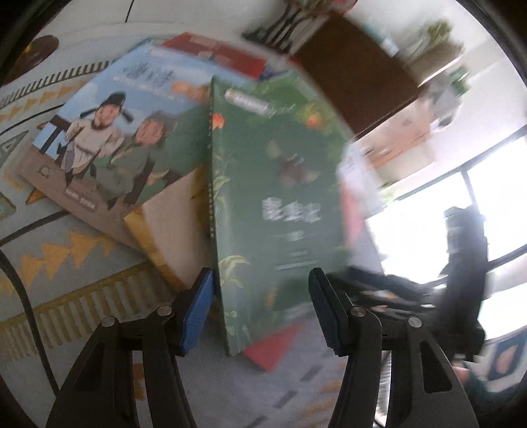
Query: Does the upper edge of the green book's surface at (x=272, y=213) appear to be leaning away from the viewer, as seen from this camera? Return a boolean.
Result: True
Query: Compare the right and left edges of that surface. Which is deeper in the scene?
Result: The right edge.
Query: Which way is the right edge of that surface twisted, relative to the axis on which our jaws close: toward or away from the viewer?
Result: Away from the viewer.
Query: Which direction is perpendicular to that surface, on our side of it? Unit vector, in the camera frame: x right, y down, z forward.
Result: x=0.59, y=-0.24, z=-0.77
